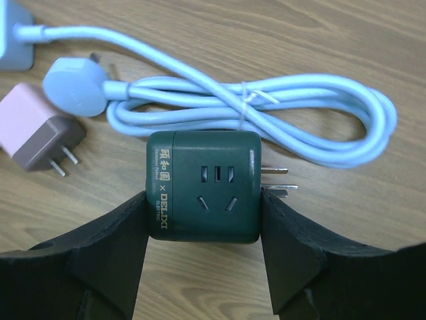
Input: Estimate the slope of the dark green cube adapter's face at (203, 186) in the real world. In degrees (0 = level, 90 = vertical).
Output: 2 deg
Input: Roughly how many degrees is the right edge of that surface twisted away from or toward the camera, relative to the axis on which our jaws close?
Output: toward by 4 deg
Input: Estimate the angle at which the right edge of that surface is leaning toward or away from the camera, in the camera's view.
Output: toward by 7 deg
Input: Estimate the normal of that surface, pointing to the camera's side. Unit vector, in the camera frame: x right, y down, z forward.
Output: [-0.08, 0.00, -1.00]
